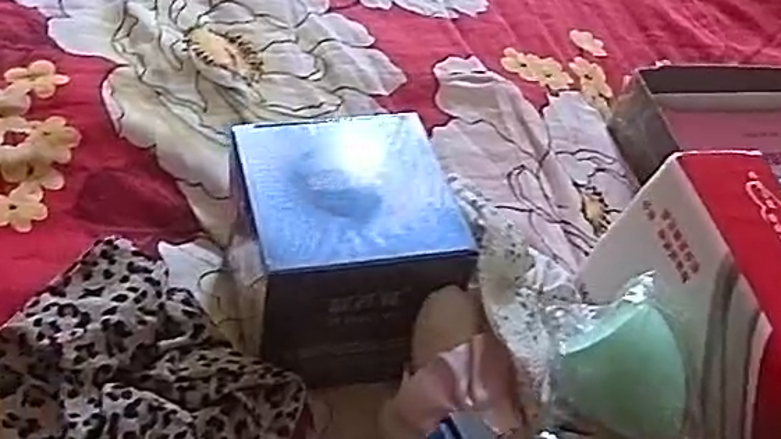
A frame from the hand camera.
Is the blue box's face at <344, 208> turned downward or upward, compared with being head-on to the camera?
Up.
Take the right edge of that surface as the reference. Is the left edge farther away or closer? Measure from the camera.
Closer.
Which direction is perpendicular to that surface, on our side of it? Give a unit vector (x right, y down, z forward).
(0.17, -0.67, -0.72)
